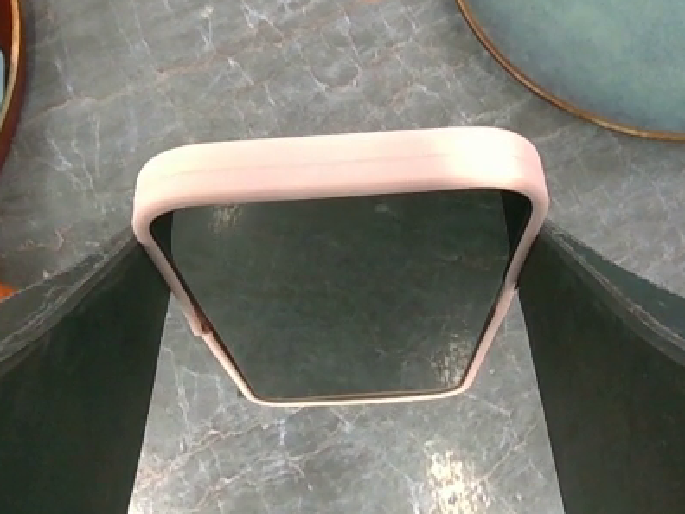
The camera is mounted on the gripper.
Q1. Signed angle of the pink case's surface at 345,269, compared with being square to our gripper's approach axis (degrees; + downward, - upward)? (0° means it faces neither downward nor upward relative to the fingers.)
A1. 6

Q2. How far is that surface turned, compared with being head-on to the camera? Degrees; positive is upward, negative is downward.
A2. -67

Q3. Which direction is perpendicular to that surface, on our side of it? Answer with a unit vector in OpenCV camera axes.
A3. [0.03, 0.91, -0.41]

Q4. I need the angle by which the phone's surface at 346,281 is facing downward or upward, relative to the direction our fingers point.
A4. 6° downward.

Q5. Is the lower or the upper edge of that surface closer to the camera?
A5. The upper edge.

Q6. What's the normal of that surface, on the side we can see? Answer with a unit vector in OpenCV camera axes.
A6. [0.02, 0.91, -0.41]

